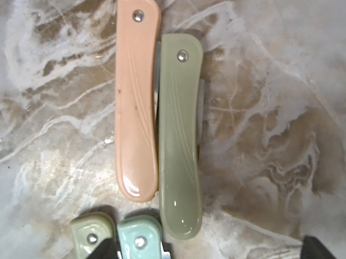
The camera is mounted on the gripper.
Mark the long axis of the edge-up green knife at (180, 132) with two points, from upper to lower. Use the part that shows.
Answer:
(181, 33) and (180, 239)
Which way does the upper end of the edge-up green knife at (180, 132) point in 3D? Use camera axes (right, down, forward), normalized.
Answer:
[0.00, -0.99, -0.11]
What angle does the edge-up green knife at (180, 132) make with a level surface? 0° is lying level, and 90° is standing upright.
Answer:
2 degrees
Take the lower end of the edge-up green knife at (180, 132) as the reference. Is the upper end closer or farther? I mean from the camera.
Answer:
closer
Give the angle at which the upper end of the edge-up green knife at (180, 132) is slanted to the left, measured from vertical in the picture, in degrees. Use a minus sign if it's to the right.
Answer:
0
